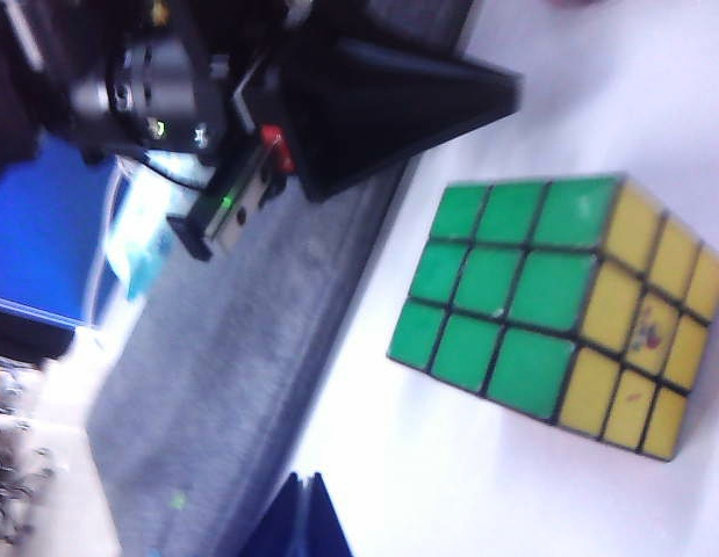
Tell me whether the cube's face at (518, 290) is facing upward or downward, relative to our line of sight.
up
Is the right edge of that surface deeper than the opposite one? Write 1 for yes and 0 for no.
0
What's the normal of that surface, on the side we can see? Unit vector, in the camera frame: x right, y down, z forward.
x=-0.76, y=-0.33, z=-0.56
